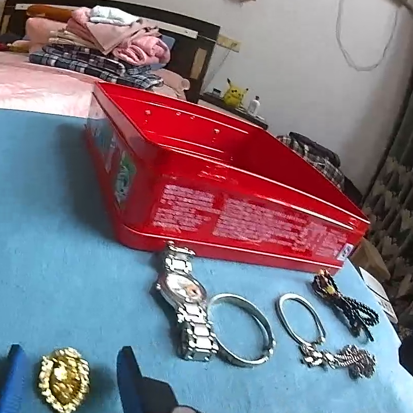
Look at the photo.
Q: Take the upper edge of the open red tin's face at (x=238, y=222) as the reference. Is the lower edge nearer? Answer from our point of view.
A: no
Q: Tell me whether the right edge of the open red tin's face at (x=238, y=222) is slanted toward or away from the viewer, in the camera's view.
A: away
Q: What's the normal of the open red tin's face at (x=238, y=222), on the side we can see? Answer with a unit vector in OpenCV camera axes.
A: (0.38, 0.54, -0.76)
